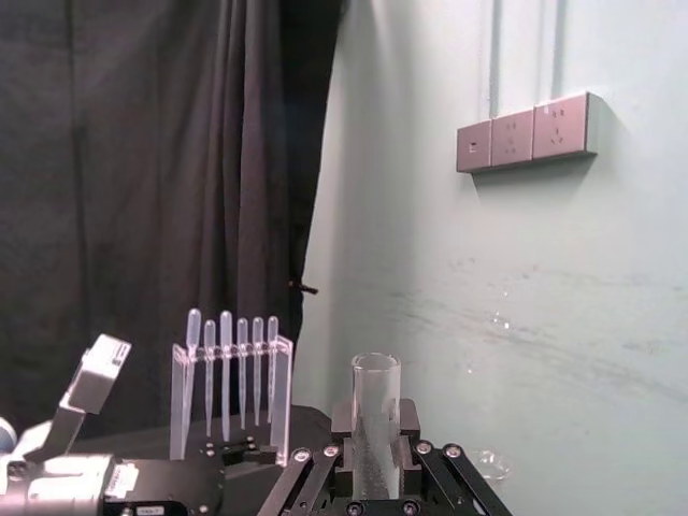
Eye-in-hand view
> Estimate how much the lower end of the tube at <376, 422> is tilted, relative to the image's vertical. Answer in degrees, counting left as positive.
1
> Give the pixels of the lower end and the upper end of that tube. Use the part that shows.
<375, 500> and <378, 353>
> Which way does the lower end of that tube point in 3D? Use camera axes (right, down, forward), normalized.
[-0.02, 1.00, 0.01]
